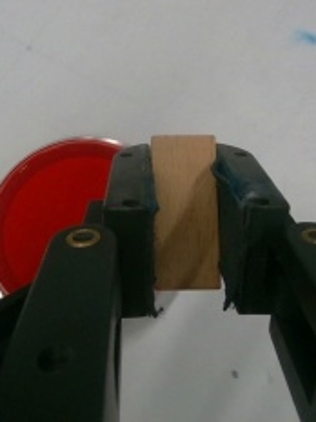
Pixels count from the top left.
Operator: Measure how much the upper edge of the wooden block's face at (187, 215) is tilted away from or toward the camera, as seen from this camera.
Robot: 0°
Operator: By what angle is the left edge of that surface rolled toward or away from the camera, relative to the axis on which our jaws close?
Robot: 2° toward the camera
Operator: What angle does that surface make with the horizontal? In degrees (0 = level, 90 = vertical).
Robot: 15°
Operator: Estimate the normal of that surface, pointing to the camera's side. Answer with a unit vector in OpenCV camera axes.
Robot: (0.03, -0.02, -1.00)
